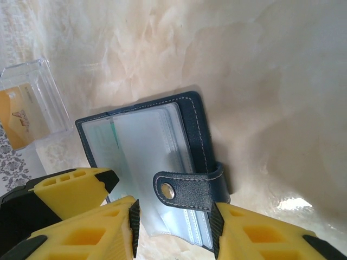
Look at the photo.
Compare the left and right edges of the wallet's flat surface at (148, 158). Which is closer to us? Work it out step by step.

Normal (right, down, forward): (-0.69, 0.29, -0.67)
Result: the right edge

